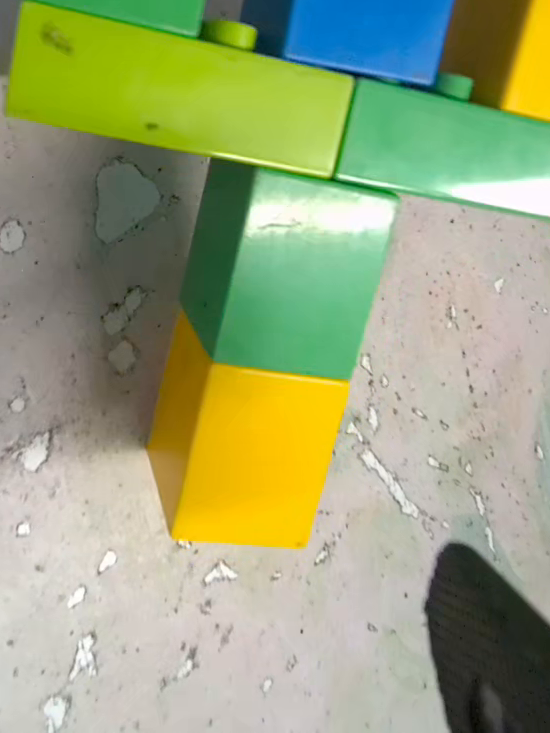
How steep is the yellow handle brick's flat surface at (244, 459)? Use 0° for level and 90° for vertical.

28 degrees

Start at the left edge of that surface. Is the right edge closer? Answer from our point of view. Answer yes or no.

No

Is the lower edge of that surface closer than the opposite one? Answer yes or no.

No

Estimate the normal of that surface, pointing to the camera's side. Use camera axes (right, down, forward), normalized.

x=0.33, y=0.46, z=-0.83

